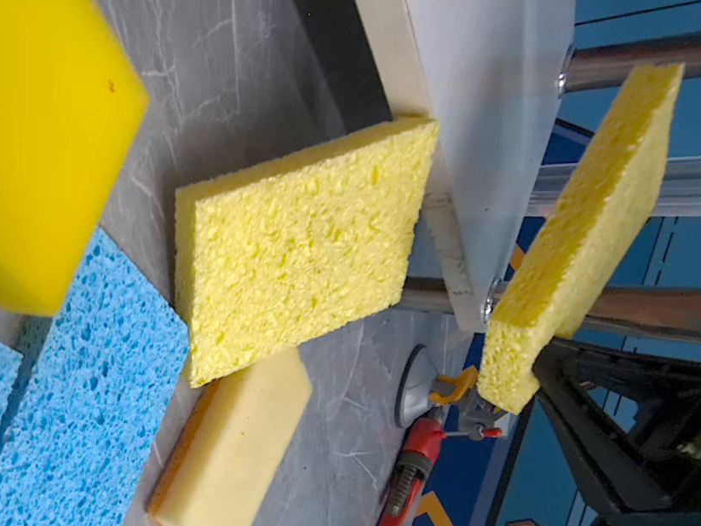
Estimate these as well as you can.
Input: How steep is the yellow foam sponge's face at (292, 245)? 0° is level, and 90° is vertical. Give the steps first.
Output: Normal (right, down, forward): [0.73, 0.35, -0.59]
Up: [0.93, 0.11, -0.34]
Result: 23 deg.
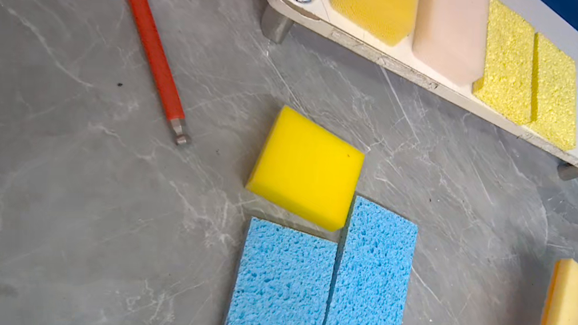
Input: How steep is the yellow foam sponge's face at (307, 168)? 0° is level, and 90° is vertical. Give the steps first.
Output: Normal (right, down, forward): [0.34, -0.28, -0.90]
Up: [0.35, -0.28, -0.89]
Result: 1 deg.
